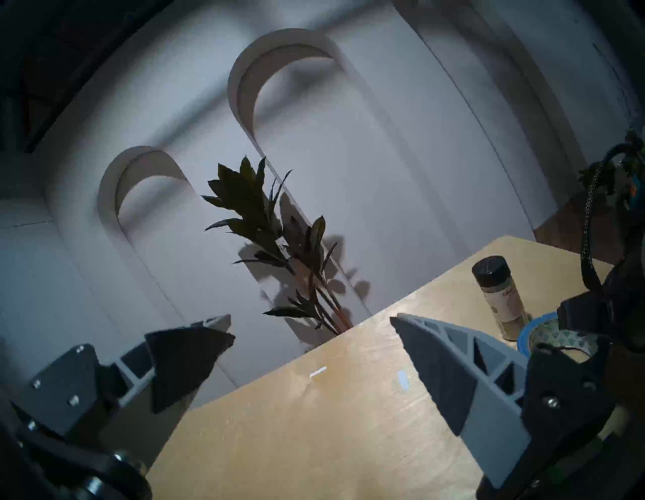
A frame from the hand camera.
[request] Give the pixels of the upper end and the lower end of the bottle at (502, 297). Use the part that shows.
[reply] (485, 257) and (518, 340)
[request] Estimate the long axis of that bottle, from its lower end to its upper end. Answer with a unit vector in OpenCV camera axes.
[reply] x=-0.53, y=-0.83, z=-0.14
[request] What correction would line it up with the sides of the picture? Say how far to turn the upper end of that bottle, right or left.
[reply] turn it 22 deg right
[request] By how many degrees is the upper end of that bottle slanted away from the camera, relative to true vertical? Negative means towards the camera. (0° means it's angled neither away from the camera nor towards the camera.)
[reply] 1
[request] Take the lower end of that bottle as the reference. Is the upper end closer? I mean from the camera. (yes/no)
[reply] yes
